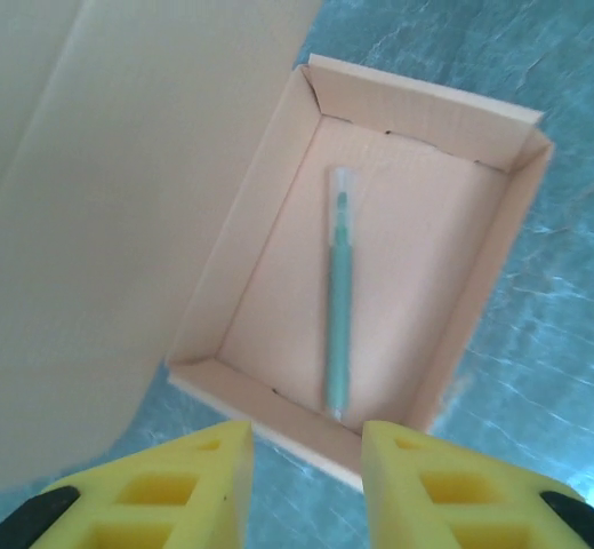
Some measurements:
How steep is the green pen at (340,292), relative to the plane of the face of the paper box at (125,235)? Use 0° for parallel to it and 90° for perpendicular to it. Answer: 19°.
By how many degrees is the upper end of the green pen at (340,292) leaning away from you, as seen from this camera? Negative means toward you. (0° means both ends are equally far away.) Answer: 5
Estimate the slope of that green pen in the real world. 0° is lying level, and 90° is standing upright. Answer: 1°.
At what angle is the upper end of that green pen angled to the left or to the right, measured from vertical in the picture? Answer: 2° to the right.
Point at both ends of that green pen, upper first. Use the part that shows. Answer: (344,167) and (336,420)
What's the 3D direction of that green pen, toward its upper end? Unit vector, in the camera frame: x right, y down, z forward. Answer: x=0.04, y=-0.99, z=0.12
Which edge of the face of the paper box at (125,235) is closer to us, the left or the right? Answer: The left edge.
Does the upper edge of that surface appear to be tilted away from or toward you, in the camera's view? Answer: Toward me.
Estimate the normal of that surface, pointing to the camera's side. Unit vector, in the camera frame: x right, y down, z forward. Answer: x=0.88, y=0.33, z=-0.33
